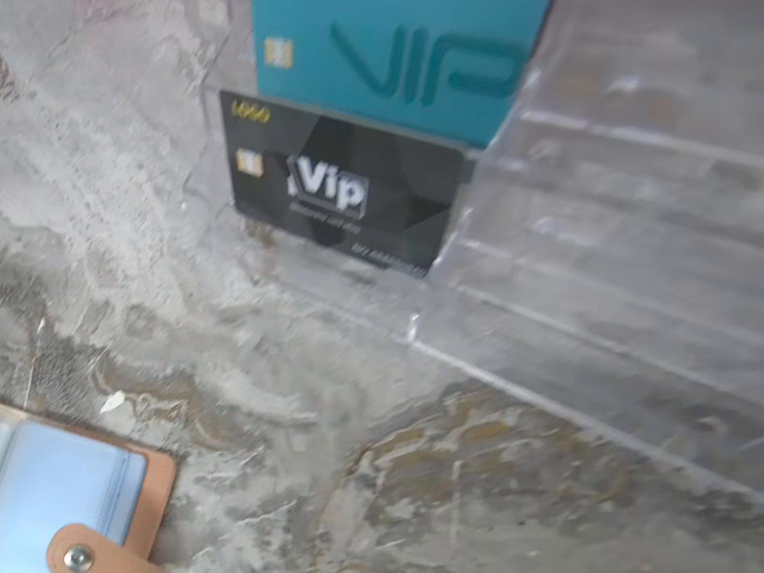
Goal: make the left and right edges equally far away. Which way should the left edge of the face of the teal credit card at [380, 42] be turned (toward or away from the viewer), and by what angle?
turn it toward the viewer by 23°
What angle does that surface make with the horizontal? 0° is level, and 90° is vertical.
56°
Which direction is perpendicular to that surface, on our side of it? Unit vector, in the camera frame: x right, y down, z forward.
(-0.37, 0.37, -0.85)
